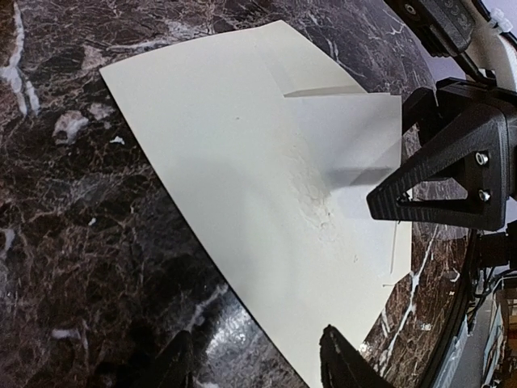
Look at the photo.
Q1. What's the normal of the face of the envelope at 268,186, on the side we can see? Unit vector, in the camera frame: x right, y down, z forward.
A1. [0.56, -0.19, -0.80]

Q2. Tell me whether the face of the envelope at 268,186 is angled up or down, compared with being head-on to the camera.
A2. Up

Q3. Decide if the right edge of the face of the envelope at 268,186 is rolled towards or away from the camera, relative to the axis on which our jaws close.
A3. Away

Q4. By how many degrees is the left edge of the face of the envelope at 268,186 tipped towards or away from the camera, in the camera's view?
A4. Towards by 37 degrees

